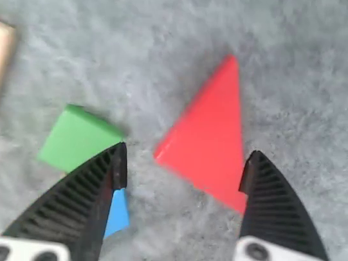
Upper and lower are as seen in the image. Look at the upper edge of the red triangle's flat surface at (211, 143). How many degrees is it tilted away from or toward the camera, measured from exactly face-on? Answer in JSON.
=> {"direction": "toward", "degrees": 29}
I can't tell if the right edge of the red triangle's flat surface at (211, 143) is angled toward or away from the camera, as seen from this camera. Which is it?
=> away
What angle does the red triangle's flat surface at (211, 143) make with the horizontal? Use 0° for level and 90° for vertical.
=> 2 degrees
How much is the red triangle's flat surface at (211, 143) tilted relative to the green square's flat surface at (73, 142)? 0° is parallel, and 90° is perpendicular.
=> 2 degrees
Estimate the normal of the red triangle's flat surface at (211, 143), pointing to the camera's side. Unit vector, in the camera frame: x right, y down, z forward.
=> x=0.14, y=0.44, z=-0.89
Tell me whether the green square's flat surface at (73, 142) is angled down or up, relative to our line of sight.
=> down
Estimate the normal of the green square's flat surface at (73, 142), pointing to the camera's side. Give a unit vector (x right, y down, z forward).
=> x=0.11, y=0.46, z=-0.88
